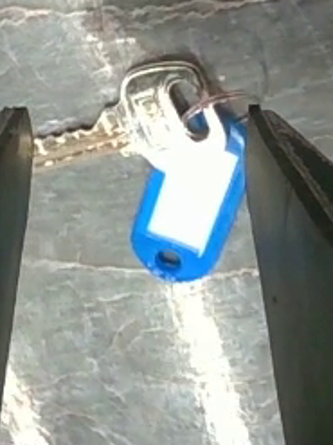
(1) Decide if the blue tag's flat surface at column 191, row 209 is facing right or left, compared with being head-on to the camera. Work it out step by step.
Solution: Normal (right, down, forward): x=-0.19, y=0.60, z=-0.78
Result: left
